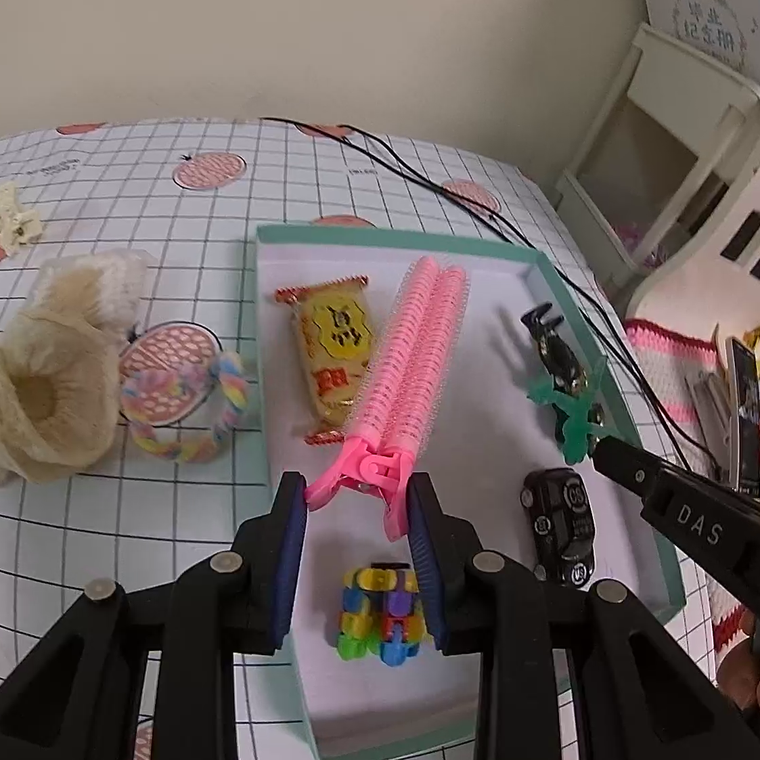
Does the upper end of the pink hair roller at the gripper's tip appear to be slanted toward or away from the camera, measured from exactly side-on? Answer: Away
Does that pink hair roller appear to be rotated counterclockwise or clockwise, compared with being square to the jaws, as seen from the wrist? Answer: Clockwise
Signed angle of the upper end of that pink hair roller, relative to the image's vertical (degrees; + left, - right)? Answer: -19
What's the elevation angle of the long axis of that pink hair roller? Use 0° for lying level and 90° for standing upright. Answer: 6 degrees
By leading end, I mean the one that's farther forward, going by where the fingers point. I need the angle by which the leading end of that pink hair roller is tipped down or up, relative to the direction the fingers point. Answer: 44 degrees up
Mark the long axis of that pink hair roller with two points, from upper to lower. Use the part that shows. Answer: (x=445, y=262) and (x=352, y=526)
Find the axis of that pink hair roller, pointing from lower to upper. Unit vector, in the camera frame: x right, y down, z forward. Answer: [0.31, -0.81, 0.50]
